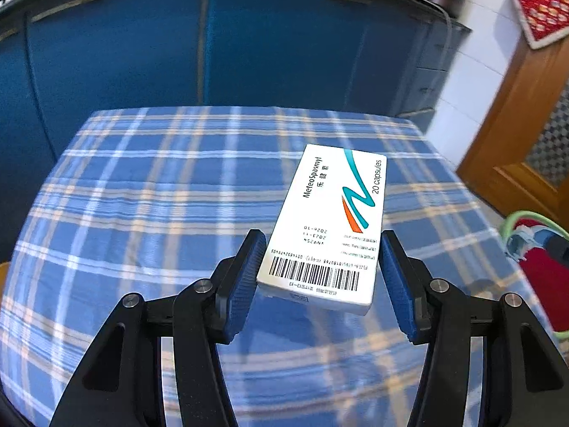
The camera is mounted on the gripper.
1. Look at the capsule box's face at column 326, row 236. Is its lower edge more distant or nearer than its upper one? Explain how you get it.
Normal (right, down, forward): x=-0.09, y=-0.54, z=-0.84
Result: nearer
